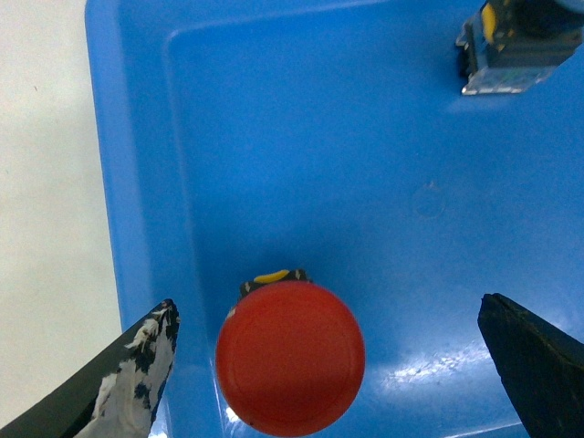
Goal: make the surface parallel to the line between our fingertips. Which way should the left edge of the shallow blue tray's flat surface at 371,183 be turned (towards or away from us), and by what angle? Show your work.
Normal (right, down, forward): [0.01, -0.15, -0.99]
Line between the fingertips: [1.00, -0.03, -0.03]
Result: Turn it 3 degrees away from us.

